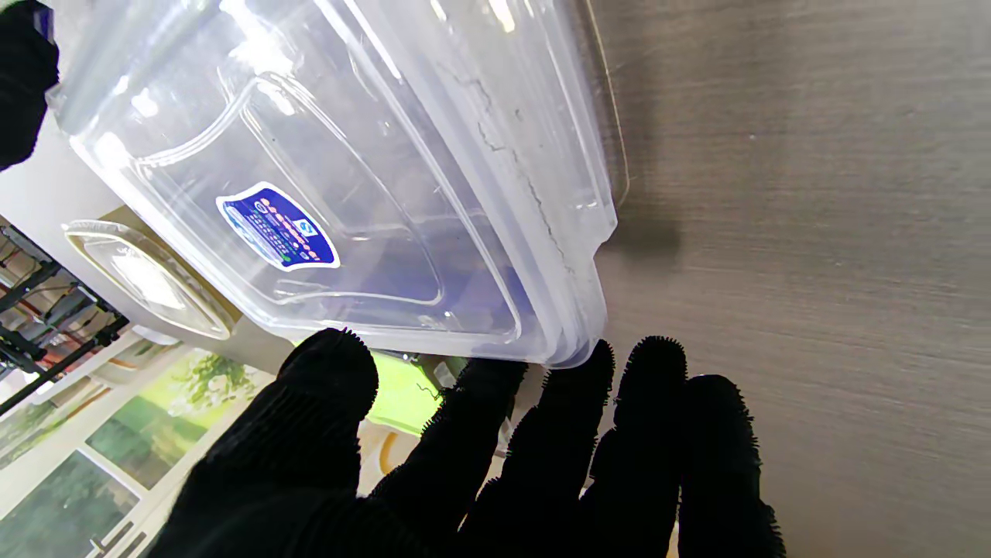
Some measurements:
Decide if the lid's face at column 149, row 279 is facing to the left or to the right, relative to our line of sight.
to the left

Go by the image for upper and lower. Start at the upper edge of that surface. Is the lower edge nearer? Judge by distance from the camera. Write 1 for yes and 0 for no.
0

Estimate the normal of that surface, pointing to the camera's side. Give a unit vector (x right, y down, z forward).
x=-0.41, y=0.66, z=-0.63

